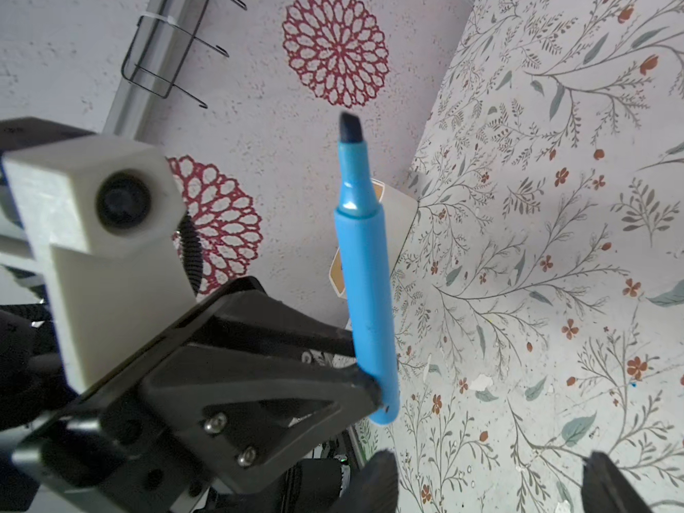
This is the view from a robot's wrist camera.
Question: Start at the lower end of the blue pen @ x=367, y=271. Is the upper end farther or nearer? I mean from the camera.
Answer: Nearer

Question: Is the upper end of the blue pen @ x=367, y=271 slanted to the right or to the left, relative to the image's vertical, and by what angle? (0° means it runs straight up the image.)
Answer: 7° to the left

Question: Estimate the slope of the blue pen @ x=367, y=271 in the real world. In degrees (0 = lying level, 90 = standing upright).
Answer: 31°

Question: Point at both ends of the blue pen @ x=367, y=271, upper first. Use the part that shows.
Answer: x=348, y=112 and x=385, y=424

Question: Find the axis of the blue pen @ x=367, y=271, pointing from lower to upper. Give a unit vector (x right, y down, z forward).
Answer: x=-0.13, y=-0.88, z=-0.47

